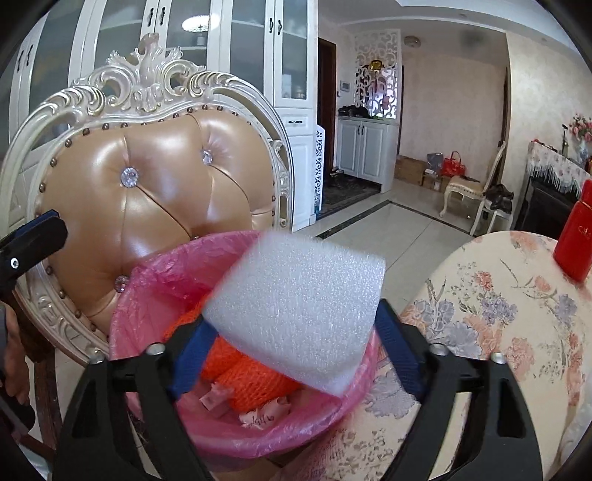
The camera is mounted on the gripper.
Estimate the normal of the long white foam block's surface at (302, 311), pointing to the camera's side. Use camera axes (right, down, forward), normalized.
x=-0.02, y=-0.60, z=-0.80
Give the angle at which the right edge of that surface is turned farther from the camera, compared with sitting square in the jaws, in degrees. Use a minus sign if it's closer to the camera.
-1
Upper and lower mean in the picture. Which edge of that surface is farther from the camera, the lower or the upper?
Upper
